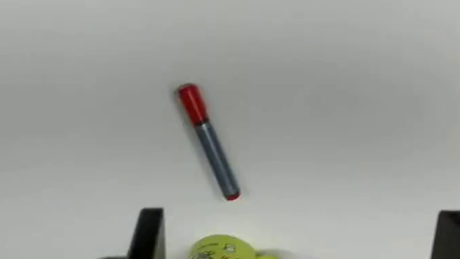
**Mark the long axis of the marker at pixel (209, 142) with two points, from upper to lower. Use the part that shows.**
(183, 84) and (234, 199)

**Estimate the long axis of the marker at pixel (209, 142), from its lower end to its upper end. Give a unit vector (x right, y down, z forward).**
x=-0.36, y=-0.87, z=-0.34

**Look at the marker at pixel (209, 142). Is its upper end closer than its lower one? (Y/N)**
Y

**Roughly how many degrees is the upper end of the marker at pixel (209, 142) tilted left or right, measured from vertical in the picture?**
Left by 24°.

